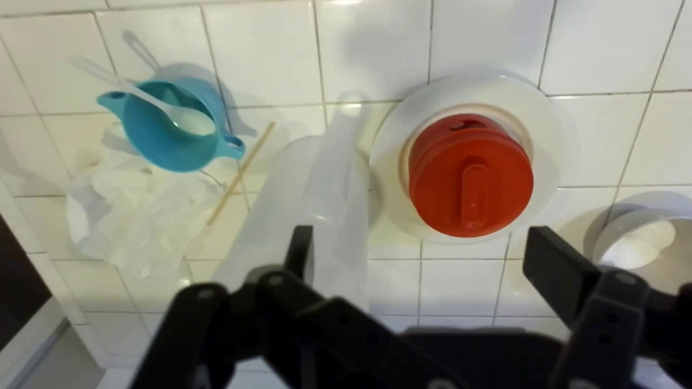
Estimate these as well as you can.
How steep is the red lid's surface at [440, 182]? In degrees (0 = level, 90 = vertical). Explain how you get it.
Normal (right, down, forward): x=-0.08, y=0.47, z=-0.88
Up: x=-0.07, y=0.54, z=-0.84
Result: 5°

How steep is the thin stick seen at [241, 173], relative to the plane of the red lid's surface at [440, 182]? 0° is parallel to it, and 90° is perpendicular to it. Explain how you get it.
Ends: upper [273, 121]; lower [208, 225]
Axis, lower to upper (right, down, forward): x=0.57, y=-0.67, z=-0.47
Other normal: x=-0.08, y=0.47, z=-0.88
Result: 3°

